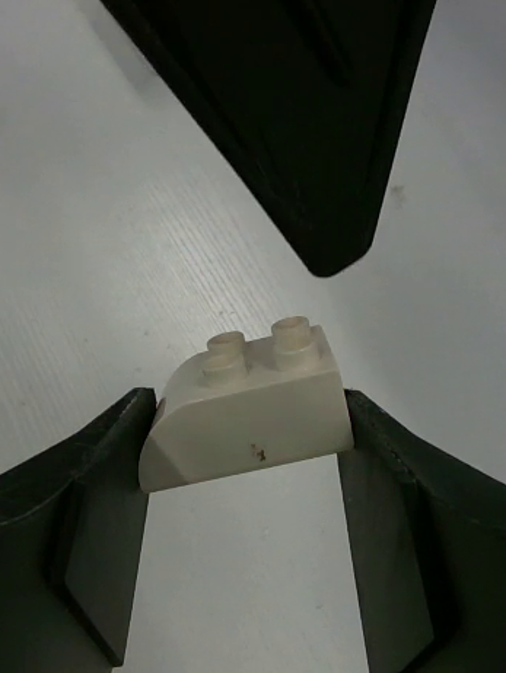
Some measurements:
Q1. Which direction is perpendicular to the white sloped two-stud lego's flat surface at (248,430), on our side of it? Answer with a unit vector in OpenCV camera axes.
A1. x=-0.03, y=0.18, z=-0.98

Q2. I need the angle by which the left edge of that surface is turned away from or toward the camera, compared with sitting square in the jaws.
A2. 2° away from the camera

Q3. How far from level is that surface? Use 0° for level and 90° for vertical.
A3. 31°

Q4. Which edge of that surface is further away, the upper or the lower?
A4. the lower edge

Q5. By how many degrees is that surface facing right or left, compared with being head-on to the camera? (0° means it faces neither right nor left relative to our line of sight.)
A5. 2° left

